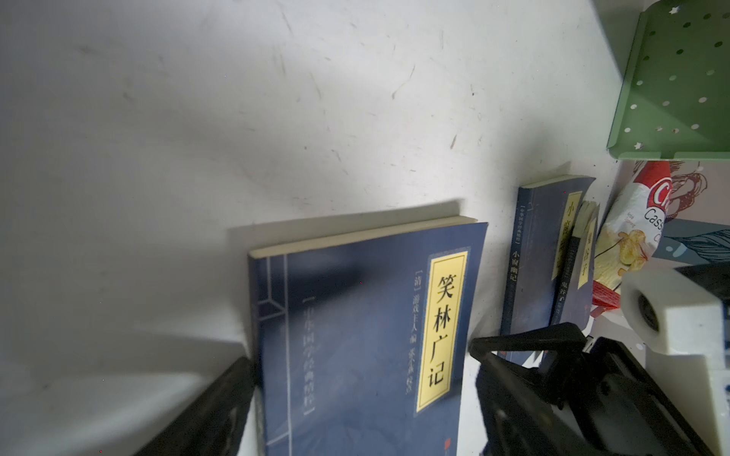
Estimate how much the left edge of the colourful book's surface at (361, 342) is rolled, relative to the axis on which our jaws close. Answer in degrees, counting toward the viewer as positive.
33
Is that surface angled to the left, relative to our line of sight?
No
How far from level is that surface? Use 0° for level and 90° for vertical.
3°
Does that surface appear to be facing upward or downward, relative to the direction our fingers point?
Up
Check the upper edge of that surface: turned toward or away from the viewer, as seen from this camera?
Toward
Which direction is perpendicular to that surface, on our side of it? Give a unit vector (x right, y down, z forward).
x=0.57, y=0.23, z=-0.79
